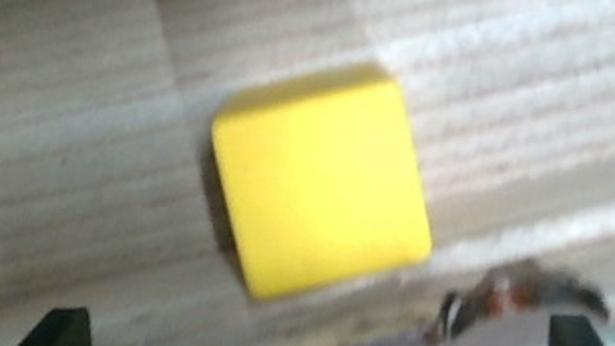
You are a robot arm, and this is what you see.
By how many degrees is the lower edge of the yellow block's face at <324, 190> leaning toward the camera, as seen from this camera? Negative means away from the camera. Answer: -16
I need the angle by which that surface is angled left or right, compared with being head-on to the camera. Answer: 0°
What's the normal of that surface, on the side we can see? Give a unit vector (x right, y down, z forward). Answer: [-0.03, 0.25, -0.97]
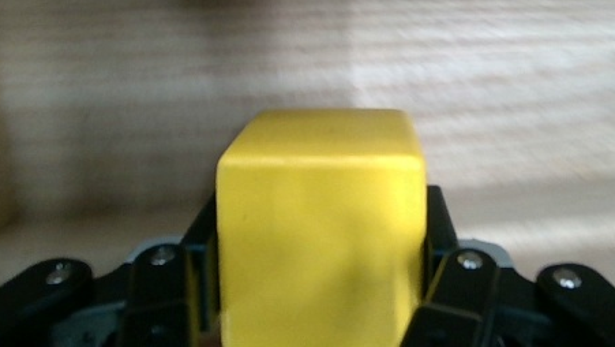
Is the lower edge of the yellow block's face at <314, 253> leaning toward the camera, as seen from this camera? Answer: no
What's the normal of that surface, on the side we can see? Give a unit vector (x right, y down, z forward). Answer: [-0.12, 0.28, -0.95]
